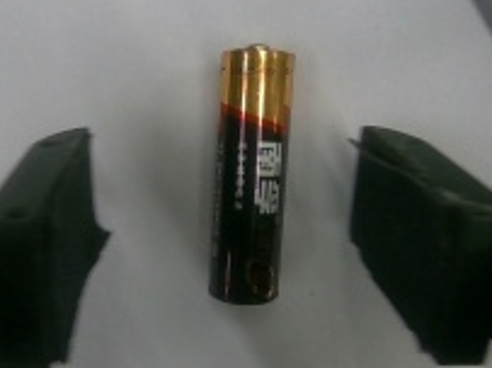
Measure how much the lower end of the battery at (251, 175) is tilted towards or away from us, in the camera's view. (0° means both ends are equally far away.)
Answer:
5° away.
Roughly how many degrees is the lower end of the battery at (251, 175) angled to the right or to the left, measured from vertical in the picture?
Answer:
5° left.
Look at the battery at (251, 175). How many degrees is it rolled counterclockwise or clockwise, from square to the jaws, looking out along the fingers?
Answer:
4° CW.
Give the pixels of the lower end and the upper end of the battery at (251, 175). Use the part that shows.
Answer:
(239, 304) and (262, 44)
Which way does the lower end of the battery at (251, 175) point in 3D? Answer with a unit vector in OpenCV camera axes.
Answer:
[-0.09, 0.99, 0.10]
